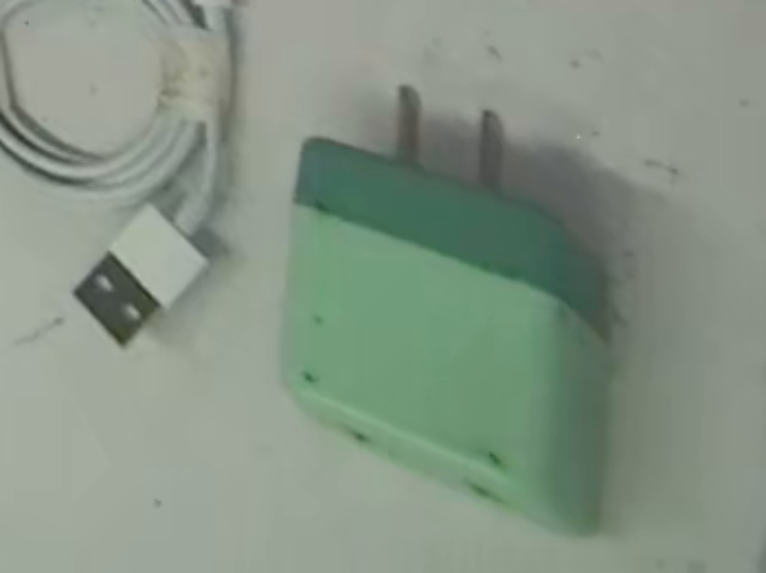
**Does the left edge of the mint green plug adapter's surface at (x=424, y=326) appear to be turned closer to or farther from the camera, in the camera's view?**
farther

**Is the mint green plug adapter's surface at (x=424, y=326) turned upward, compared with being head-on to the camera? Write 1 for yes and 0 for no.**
1

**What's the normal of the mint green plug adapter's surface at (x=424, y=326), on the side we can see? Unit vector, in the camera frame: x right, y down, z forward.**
[-0.27, -0.23, -0.94]

